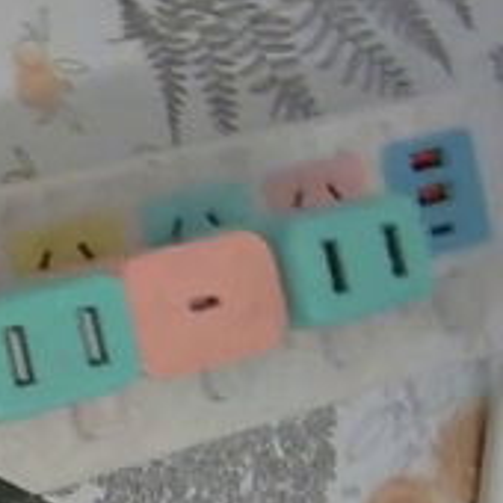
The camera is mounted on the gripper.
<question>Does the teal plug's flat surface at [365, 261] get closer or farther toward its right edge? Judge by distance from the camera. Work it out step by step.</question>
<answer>Normal (right, down, forward): x=0.71, y=-0.11, z=-0.70
Result: Farther</answer>
